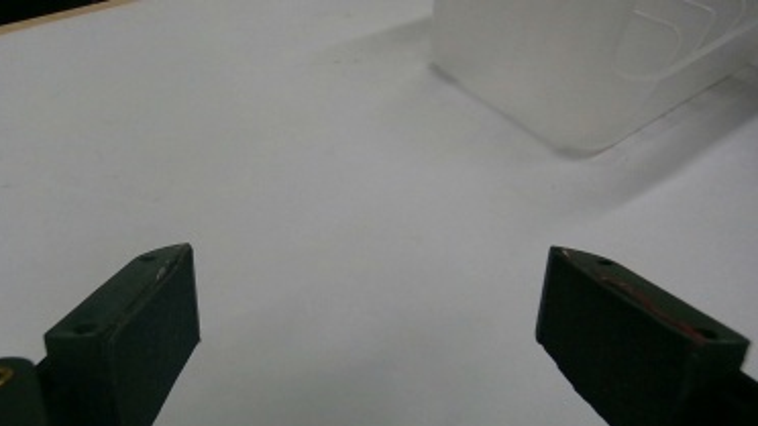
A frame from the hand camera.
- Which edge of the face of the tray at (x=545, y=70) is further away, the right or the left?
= The left edge.
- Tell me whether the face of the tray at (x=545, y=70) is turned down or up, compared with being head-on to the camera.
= Down.
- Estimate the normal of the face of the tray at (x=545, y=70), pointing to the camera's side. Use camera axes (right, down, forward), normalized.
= [-0.78, 0.50, -0.38]
